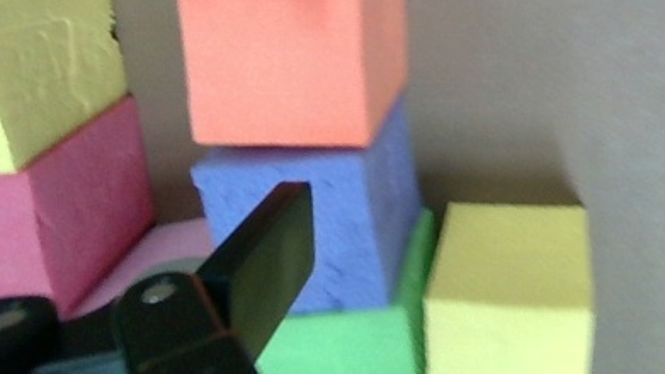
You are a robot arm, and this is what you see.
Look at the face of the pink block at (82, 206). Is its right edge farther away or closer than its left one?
farther away
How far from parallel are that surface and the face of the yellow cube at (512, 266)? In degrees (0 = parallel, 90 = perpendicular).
90°
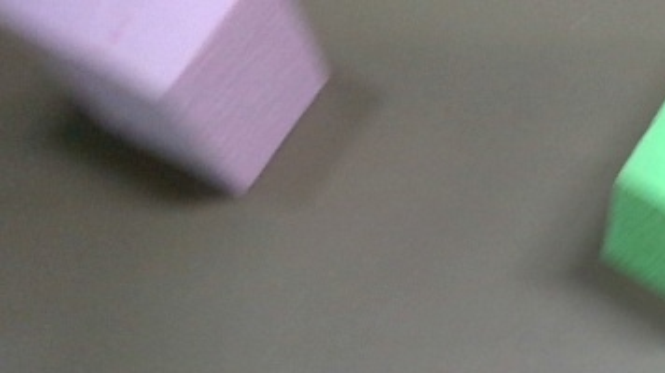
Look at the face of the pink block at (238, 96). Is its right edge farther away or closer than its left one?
farther away
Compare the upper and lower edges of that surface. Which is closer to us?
the upper edge
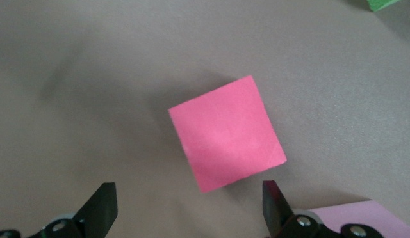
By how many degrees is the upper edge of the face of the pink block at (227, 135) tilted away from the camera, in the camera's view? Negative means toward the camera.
-8
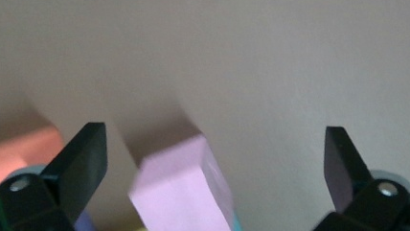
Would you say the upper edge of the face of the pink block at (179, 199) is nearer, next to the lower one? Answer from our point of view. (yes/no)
yes
